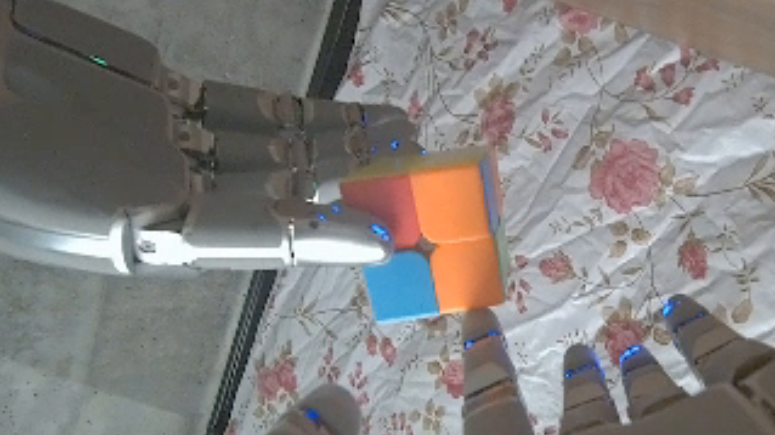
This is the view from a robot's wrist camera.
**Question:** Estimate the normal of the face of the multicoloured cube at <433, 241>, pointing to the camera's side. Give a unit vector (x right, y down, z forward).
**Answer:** x=-0.36, y=0.28, z=-0.89

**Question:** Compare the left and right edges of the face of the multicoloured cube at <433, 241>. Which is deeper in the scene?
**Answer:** Left.

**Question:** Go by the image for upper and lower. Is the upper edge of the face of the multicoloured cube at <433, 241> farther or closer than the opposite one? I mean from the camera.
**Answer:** Closer.

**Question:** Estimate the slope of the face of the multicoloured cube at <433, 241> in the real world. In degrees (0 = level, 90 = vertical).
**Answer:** 78 deg.

